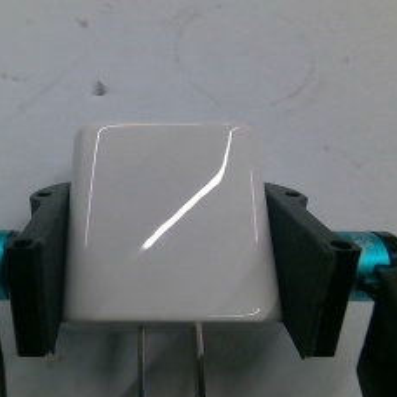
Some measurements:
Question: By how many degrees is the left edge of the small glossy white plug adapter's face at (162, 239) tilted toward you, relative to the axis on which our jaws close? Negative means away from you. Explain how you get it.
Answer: Normal (right, down, forward): x=0.14, y=-0.37, z=-0.92
Line between the fingertips: x=0.98, y=0.00, z=0.18
Result: -1

